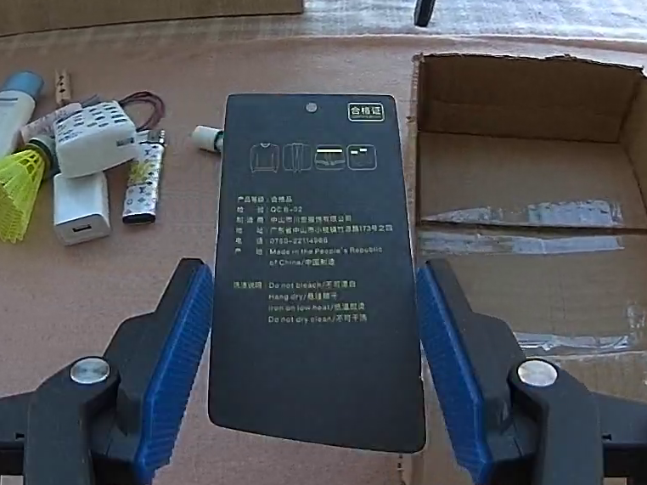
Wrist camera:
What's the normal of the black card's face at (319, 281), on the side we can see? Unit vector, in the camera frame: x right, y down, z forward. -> (0.01, -0.35, -0.94)
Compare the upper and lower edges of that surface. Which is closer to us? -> lower
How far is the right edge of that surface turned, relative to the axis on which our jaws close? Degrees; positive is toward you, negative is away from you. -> 1
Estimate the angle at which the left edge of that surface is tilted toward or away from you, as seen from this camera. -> 0°
